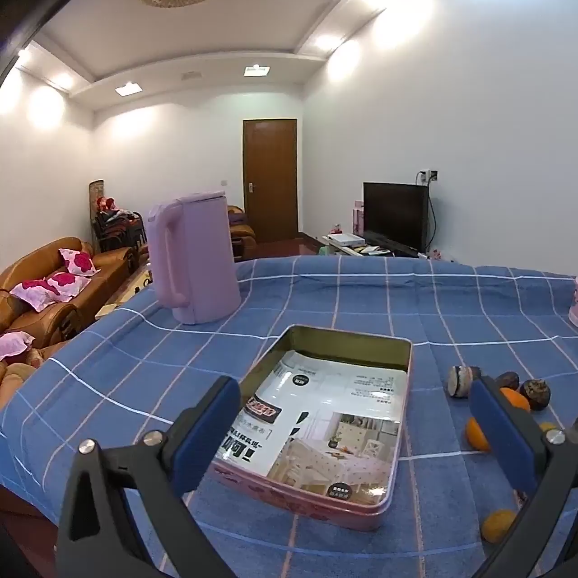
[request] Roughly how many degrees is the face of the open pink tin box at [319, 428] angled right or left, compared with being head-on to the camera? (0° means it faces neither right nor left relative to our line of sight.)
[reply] left by 4°
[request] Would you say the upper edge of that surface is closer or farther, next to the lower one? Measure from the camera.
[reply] farther
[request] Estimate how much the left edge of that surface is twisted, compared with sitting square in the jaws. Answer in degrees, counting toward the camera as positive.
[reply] 1
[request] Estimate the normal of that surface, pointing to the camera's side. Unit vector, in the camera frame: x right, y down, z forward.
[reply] x=-0.07, y=-0.92, z=-0.38
